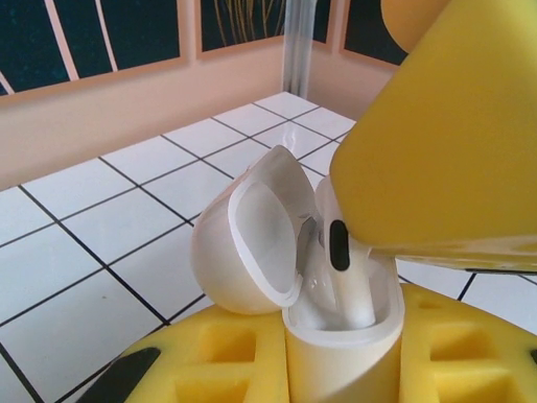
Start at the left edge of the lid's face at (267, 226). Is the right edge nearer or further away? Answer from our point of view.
Further away.
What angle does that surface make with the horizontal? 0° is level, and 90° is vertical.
50°.
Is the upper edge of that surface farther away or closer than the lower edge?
Farther away.
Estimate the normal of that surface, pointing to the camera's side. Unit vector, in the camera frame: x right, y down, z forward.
[0.78, -0.44, -0.44]
